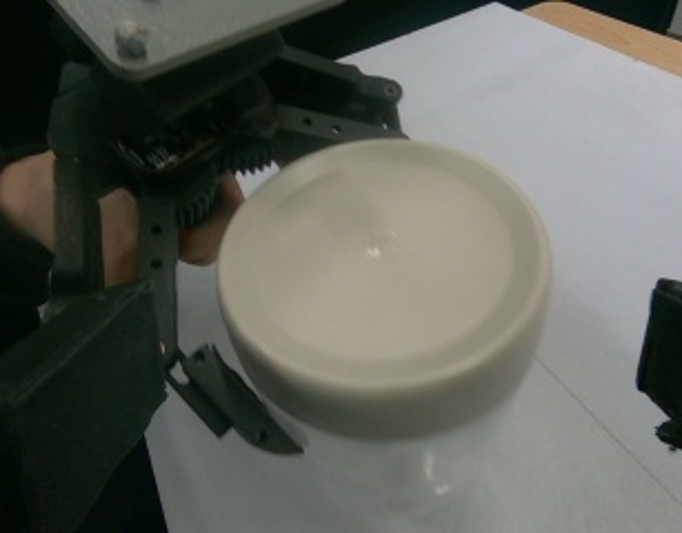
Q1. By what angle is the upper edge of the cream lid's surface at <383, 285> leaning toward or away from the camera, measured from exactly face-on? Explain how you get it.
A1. Normal (right, down, forward): [-0.11, -0.60, -0.80]
Result: 34 degrees away

